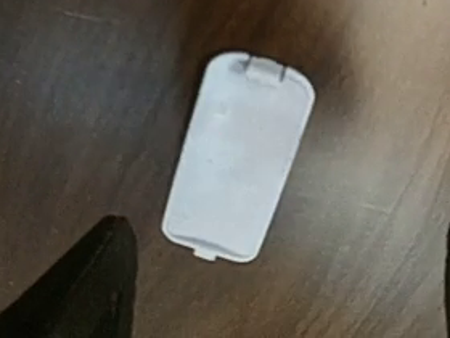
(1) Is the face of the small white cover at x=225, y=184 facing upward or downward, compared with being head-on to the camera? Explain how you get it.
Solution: Normal (right, down, forward): [-0.04, 0.53, -0.85]
Result: Down.
